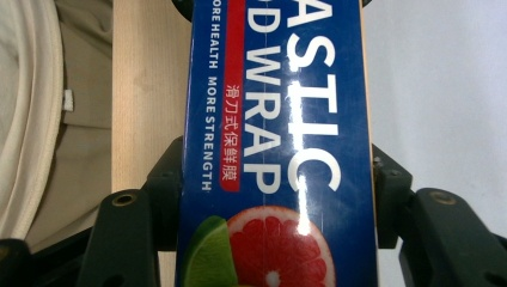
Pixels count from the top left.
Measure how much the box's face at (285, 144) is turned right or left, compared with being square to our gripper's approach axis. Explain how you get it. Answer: Normal (right, down, forward): (-0.02, -0.18, -0.98)
Fingers: (-0.01, -0.31, 0.95)
Result: Left by 2 degrees
